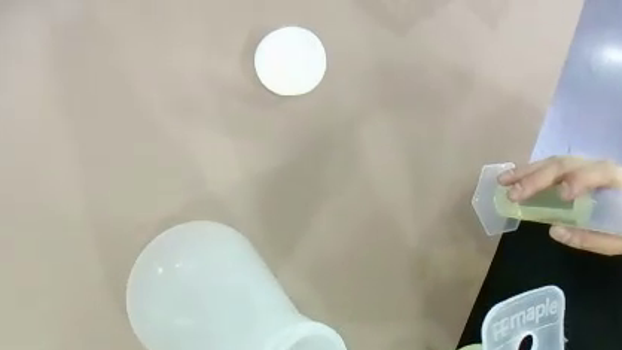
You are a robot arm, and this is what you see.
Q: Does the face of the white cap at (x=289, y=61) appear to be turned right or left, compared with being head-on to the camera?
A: right
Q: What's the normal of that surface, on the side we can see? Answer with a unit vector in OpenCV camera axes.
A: (0.52, 0.02, -0.85)
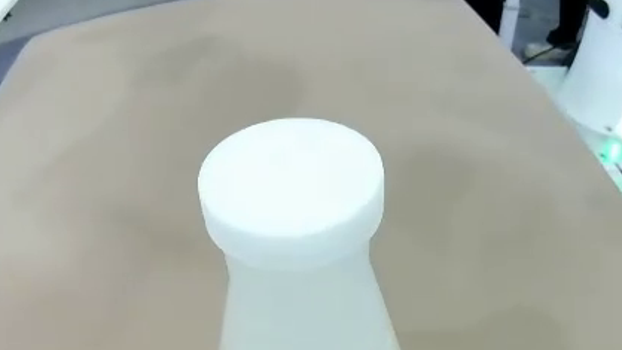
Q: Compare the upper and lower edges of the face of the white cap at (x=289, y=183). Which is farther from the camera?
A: the upper edge
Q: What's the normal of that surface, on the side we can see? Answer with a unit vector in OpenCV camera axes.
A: (-0.05, -0.73, -0.68)
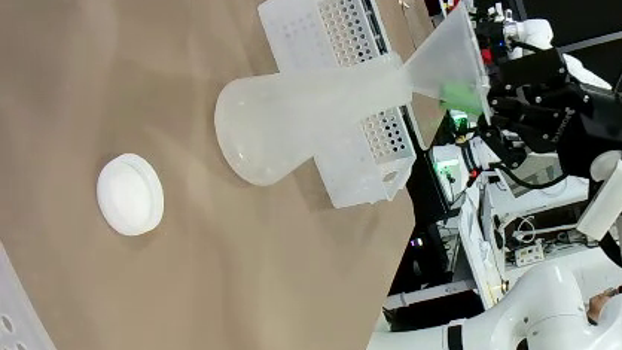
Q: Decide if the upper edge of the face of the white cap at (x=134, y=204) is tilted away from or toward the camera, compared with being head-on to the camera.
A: away from the camera
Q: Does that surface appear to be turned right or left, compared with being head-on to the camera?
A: right
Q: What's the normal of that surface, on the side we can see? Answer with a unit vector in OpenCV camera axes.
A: (0.85, -0.26, -0.46)
